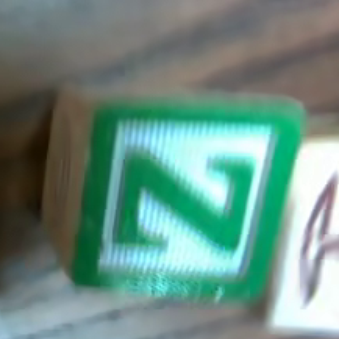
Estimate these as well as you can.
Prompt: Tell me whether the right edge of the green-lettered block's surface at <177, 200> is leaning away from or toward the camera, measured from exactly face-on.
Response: away

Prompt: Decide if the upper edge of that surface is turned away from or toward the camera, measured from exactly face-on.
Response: toward

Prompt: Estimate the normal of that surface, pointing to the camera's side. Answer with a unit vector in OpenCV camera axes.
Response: (0.36, 0.20, -0.91)

